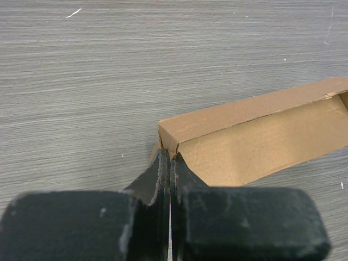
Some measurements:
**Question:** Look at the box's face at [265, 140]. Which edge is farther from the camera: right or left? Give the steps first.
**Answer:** Normal (right, down, forward): x=0.15, y=-0.32, z=-0.93
Result: right

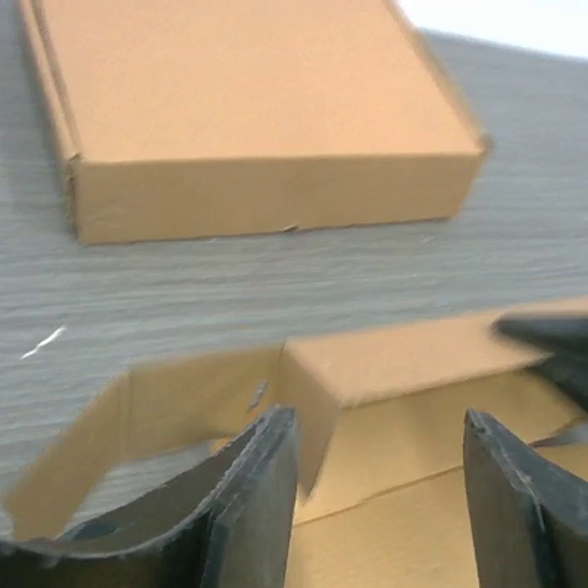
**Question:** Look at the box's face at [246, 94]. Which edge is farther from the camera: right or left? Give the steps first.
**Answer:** Normal (right, down, forward): x=0.24, y=-0.57, z=-0.79
Result: right

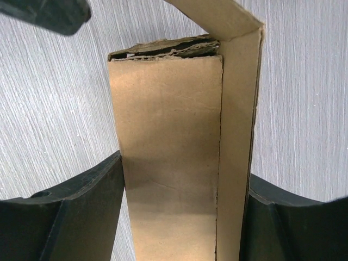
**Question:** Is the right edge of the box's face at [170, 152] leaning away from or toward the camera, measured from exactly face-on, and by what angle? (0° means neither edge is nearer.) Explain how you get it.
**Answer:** Normal (right, down, forward): x=-0.09, y=0.35, z=-0.93
Result: 7° toward

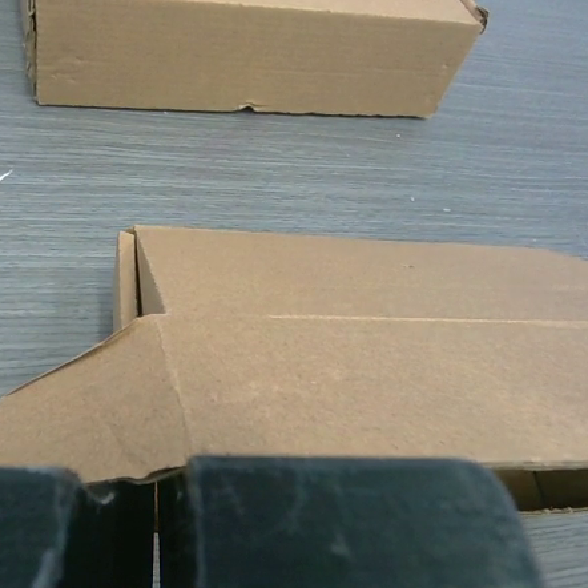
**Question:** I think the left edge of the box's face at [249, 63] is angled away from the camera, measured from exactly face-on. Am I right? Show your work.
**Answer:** Normal (right, down, forward): x=0.35, y=0.78, z=-0.51
Result: nope

